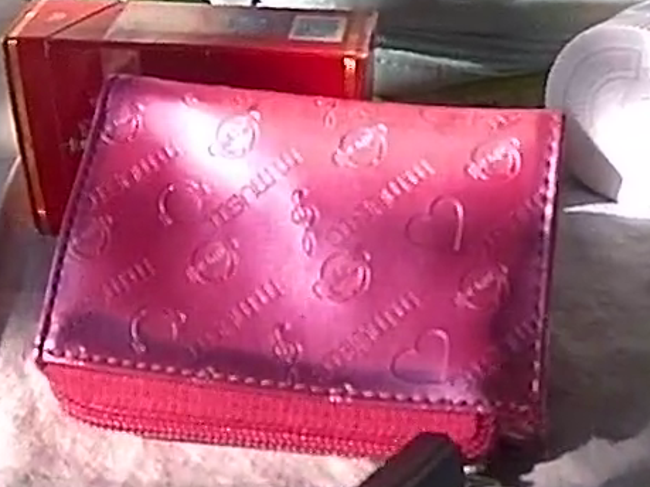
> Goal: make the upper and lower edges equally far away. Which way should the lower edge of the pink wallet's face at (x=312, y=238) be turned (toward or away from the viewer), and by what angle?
Turn it 22 deg away from the viewer.
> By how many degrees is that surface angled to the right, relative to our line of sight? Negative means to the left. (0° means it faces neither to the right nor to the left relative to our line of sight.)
-8
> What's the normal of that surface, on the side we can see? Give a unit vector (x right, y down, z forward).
(-0.12, -0.36, -0.93)
